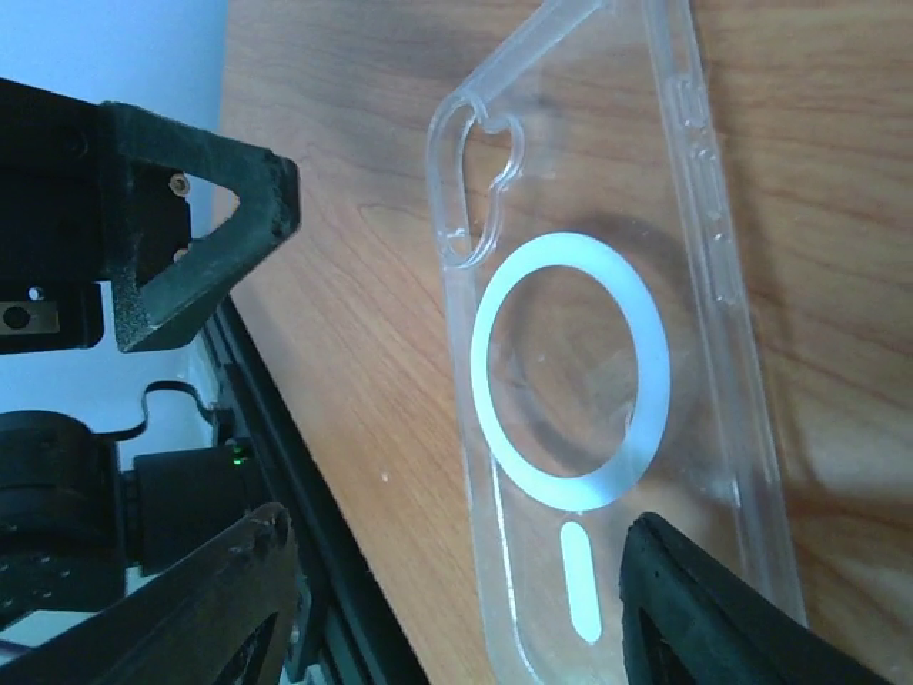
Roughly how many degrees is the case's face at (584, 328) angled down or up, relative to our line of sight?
down by 1°
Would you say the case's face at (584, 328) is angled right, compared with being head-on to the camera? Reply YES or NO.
NO
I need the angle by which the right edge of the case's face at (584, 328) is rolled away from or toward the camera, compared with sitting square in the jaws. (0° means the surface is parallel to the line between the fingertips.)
toward by 55°
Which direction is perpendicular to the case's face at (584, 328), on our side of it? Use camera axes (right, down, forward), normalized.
[-0.83, 0.03, -0.55]
